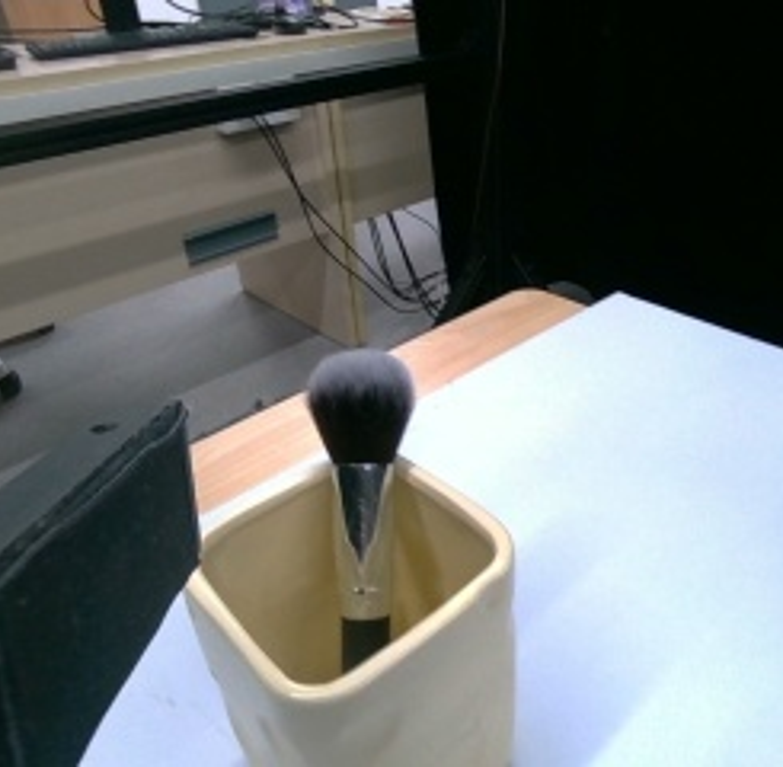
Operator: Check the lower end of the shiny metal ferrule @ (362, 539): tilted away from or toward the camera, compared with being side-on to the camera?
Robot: Away.
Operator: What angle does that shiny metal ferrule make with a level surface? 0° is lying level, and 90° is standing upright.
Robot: 65 deg.
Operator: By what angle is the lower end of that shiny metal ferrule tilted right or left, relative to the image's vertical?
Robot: 1 deg right.
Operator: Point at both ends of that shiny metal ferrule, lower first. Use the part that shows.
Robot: (364, 617) and (360, 464)
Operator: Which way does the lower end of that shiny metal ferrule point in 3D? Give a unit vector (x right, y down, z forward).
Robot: x=0.02, y=0.99, z=0.12
